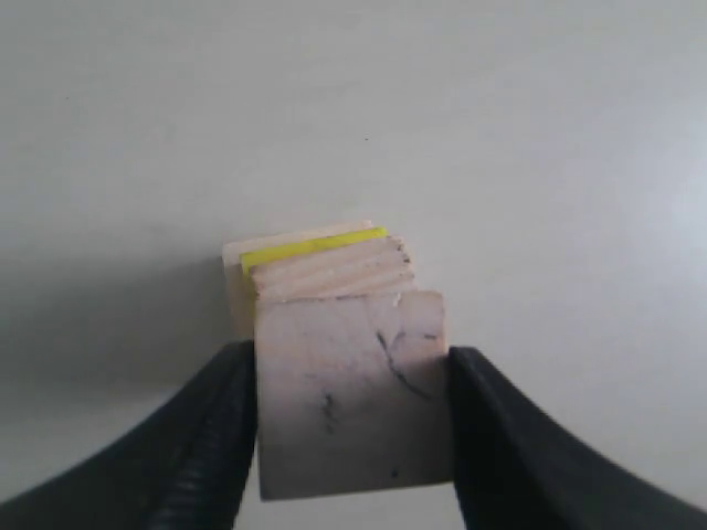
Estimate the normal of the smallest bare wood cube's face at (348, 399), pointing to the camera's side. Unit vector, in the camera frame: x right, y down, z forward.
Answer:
x=0.13, y=-0.06, z=-0.99
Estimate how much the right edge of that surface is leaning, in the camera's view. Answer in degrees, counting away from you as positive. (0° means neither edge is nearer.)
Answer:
7
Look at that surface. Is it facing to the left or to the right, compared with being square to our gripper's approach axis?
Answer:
To the right
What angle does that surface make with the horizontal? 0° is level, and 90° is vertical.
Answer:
4°
